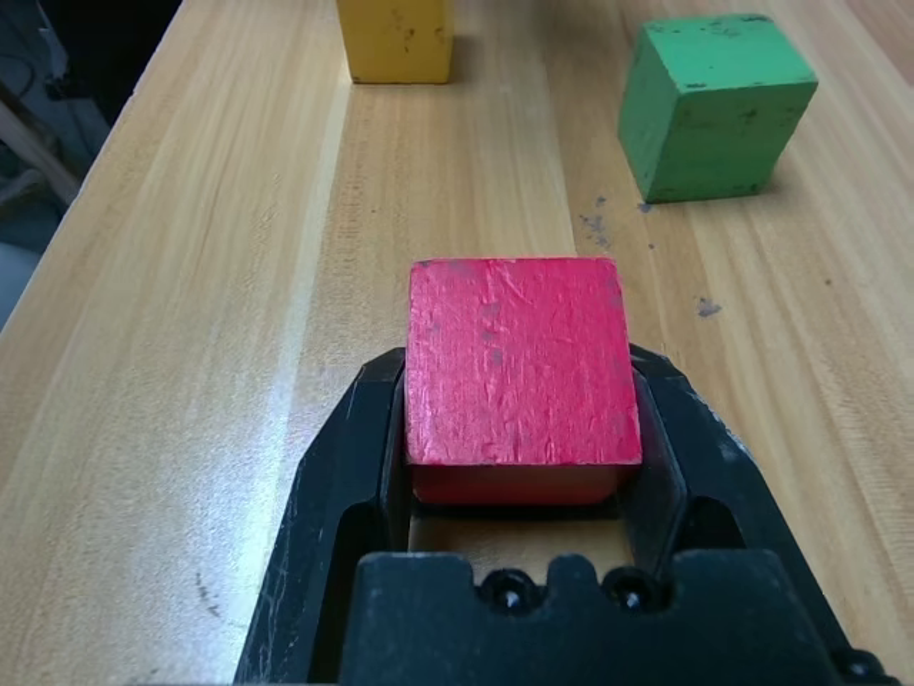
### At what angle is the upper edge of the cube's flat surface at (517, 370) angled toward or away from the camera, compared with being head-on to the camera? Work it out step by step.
Normal (right, down, forward): x=-0.03, y=-0.35, z=-0.94
Result: 18 degrees away.

